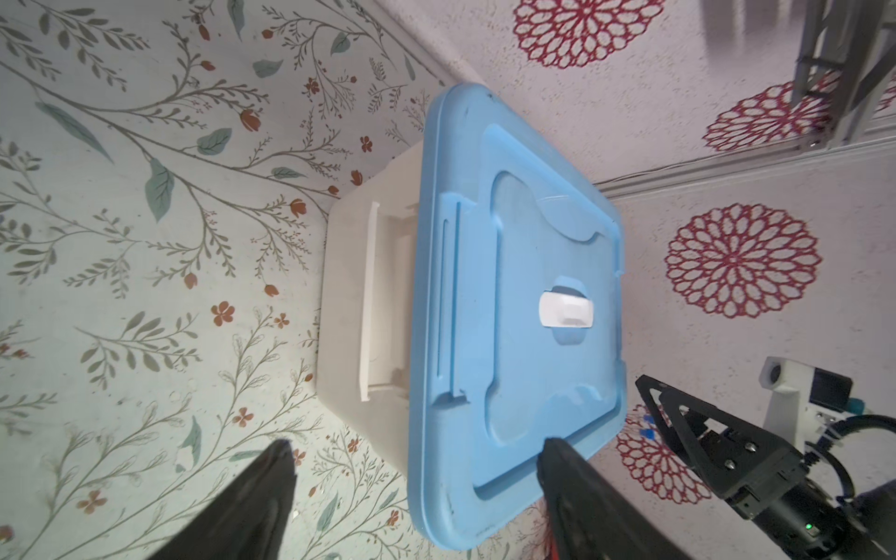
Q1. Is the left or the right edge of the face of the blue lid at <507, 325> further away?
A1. right

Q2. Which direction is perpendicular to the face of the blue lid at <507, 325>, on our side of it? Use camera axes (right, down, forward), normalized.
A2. (0.75, -0.03, -0.66)

